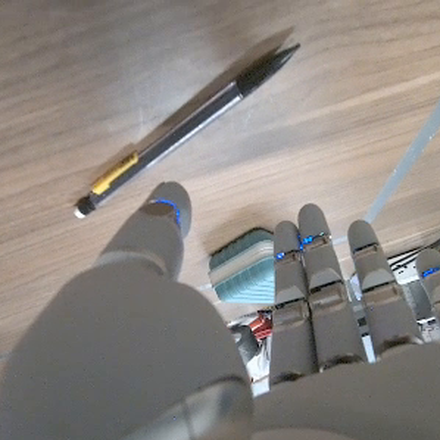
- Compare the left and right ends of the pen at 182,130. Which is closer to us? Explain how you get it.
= Ends: right 298,45; left 72,211
Axis, left to right (right, down, forward): (0.83, -0.45, -0.33)
Result: The right end.
